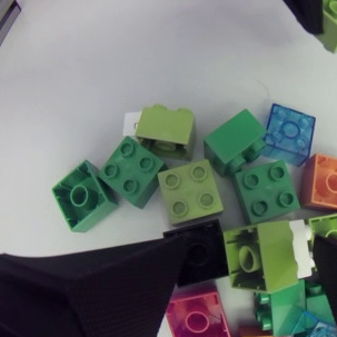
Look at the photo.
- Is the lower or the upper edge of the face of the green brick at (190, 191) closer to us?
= lower
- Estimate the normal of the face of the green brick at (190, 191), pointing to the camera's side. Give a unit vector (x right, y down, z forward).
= [-0.16, -0.28, -0.95]
